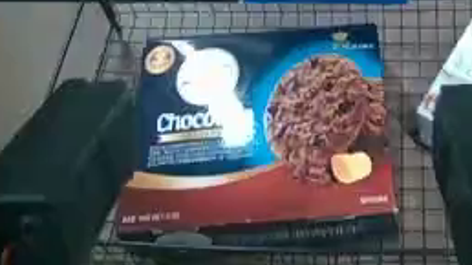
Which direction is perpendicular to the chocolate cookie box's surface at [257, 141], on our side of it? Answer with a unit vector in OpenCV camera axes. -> [-0.21, -0.44, -0.87]
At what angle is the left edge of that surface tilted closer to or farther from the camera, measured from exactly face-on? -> 12 degrees farther.
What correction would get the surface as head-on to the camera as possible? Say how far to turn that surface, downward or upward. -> Turn it 26 degrees down.
